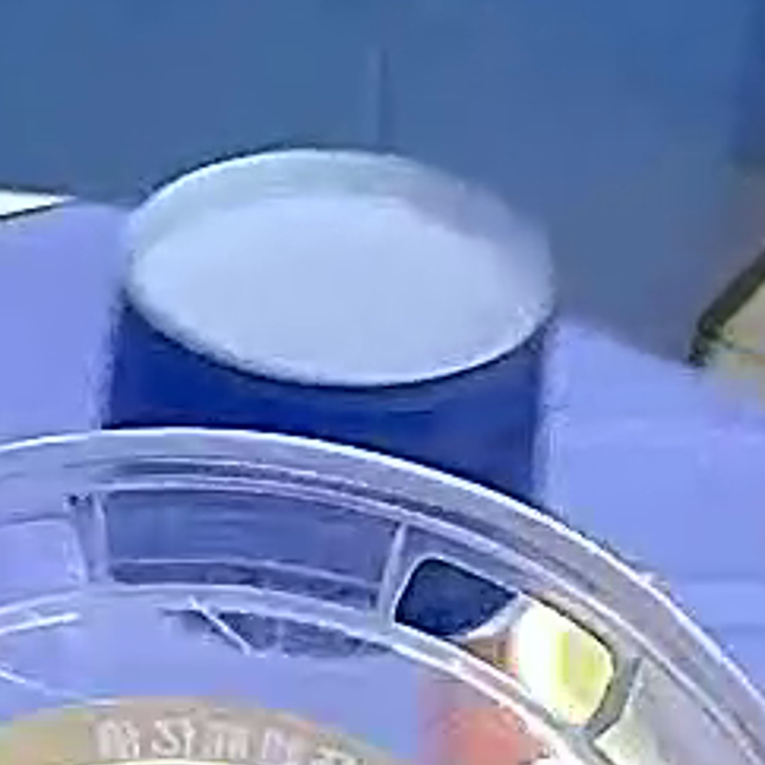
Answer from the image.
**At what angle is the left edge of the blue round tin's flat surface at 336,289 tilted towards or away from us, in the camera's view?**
towards by 8°

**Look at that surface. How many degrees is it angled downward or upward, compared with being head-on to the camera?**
up by 57°

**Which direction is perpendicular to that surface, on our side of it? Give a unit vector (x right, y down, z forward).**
[0.09, -0.81, -0.58]

